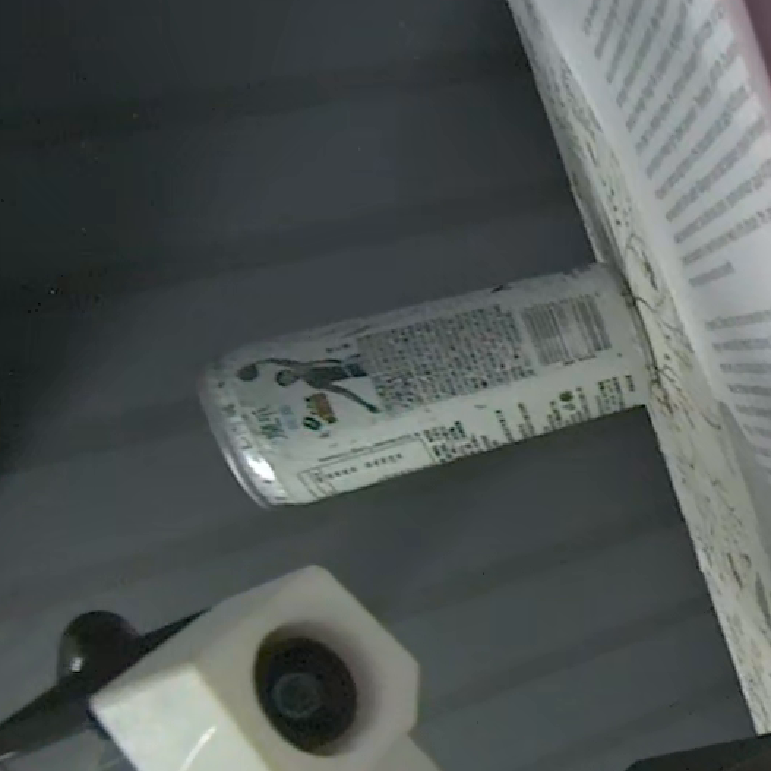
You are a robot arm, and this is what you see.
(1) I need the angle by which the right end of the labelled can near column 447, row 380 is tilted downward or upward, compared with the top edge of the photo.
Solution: Upward by 16 degrees
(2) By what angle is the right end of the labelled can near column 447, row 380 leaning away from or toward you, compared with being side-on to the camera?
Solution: Toward me by 2 degrees
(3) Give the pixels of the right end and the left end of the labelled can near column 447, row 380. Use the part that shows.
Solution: column 639, row 326 and column 220, row 446
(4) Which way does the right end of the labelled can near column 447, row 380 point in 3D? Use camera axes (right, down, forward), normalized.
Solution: (0.94, -0.34, -0.08)
